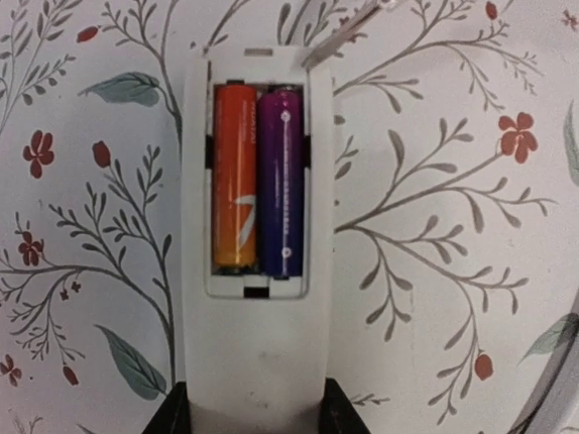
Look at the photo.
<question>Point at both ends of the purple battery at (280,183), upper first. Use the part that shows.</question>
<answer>(278,88) and (281,278)</answer>
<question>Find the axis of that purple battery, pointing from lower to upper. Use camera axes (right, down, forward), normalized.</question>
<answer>x=-0.01, y=-1.00, z=-0.03</answer>
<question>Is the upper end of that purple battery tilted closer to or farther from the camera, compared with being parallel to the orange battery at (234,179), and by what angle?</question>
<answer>0 degrees</answer>
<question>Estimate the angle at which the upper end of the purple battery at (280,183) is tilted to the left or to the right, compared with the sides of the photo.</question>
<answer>1 degree to the left</answer>
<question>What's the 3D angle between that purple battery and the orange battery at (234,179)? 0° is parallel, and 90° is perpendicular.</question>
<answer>1 degree</answer>
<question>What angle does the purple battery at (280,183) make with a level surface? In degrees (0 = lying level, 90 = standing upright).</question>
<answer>2 degrees</answer>
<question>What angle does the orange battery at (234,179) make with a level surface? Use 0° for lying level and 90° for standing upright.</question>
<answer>2 degrees</answer>
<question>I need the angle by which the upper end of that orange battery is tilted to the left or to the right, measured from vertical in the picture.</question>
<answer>0 degrees</answer>
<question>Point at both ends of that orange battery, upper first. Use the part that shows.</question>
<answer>(235,85) and (234,273)</answer>
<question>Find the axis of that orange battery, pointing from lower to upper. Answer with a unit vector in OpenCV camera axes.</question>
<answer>x=0.00, y=-1.00, z=-0.03</answer>
